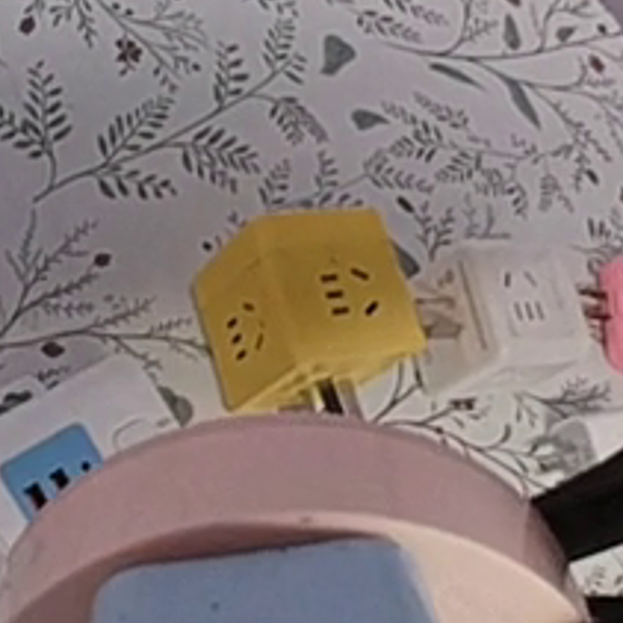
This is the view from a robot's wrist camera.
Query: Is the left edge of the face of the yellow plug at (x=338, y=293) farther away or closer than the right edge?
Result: closer
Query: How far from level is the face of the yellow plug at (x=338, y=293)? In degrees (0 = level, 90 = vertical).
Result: 2°
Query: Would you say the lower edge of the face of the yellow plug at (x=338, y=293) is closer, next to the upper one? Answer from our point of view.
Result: yes
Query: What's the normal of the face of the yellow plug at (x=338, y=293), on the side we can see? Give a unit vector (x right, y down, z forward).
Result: (0.49, -0.37, -0.79)
